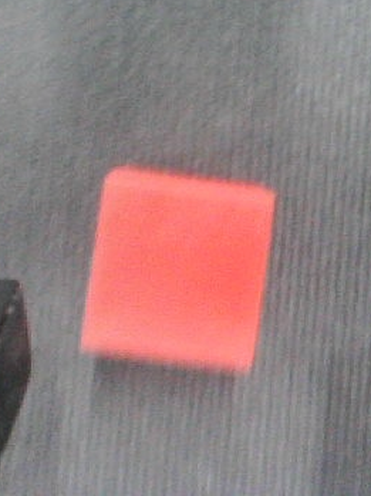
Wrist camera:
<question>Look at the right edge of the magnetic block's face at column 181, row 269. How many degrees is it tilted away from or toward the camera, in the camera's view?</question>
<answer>2° toward the camera</answer>
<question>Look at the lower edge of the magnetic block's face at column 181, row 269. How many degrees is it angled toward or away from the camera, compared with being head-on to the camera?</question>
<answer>8° away from the camera</answer>
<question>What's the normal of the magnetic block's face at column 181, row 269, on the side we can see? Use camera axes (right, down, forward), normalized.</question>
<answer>[-0.04, 0.12, -0.99]</answer>
